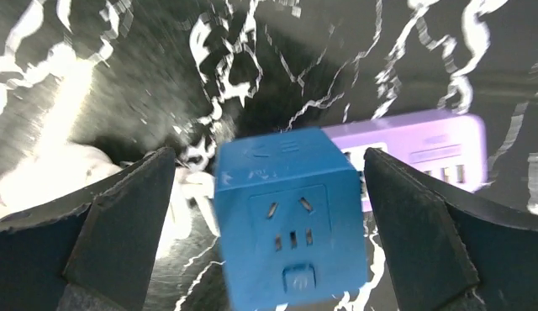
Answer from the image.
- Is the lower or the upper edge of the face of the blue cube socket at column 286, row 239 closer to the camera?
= The upper edge.
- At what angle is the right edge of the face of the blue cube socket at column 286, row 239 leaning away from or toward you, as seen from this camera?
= 7 degrees away from me.
